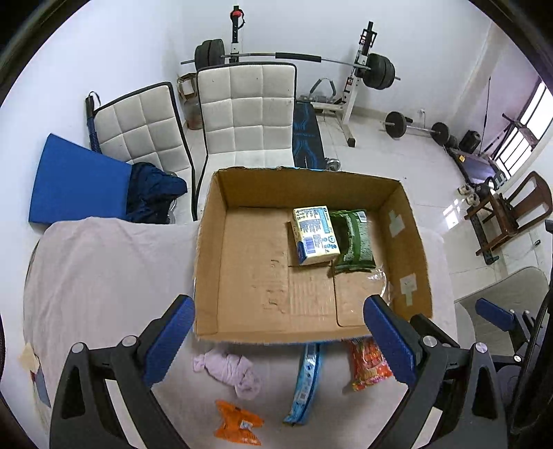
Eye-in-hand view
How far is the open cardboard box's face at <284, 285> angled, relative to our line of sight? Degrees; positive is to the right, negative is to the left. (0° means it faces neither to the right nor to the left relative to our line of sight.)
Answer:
6
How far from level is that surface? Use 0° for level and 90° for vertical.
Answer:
1 degree
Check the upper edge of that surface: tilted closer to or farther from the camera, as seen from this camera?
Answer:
farther
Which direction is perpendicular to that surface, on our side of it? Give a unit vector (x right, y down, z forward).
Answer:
[0.06, -0.45, -0.89]
